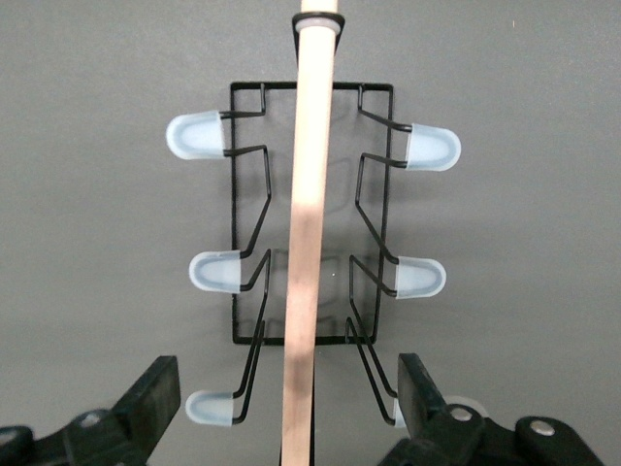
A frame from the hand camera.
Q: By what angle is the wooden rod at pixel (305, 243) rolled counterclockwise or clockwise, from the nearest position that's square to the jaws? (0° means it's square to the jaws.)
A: CW by 4°
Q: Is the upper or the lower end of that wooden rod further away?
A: lower
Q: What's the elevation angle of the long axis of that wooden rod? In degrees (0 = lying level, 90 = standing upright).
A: 1°
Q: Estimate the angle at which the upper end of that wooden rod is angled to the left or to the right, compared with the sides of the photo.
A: right by 3°
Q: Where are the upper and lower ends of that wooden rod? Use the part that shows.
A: (317, 26) and (293, 465)
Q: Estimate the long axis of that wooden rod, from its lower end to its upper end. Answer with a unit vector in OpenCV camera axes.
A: x=0.06, y=-0.98, z=-0.20
